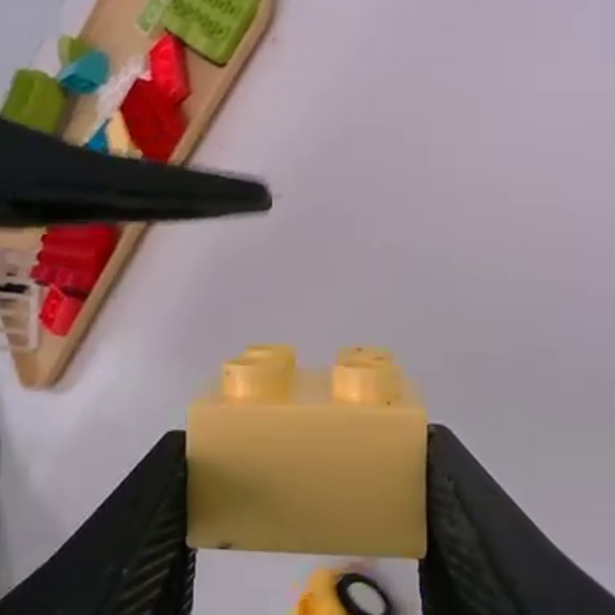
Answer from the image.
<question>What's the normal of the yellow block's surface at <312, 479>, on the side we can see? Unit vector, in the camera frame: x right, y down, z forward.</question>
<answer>x=-0.05, y=0.11, z=-0.99</answer>
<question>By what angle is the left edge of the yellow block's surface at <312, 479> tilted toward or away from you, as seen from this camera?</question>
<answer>3 degrees away</answer>
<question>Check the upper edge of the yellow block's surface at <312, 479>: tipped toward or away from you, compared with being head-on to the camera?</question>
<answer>toward</answer>
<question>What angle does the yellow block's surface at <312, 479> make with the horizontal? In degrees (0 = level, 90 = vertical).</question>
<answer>42 degrees</answer>
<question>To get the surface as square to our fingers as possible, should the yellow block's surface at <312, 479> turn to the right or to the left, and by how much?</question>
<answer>turn it 3 degrees right</answer>
